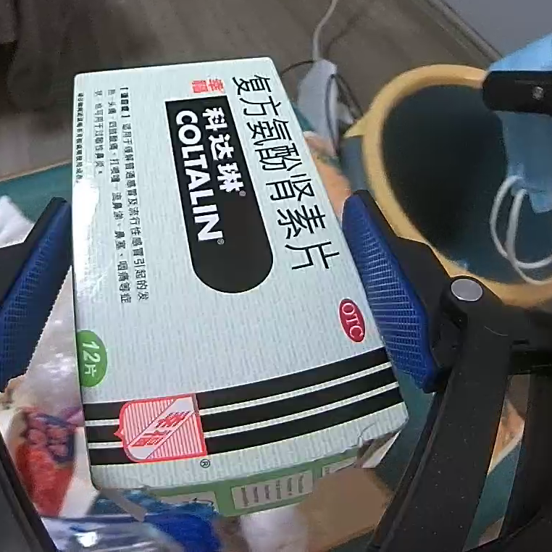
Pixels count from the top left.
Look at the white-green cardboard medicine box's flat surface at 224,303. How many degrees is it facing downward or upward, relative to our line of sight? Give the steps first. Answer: Normal (right, down, forward): [0.13, -0.38, -0.91]
Result: 19 degrees up
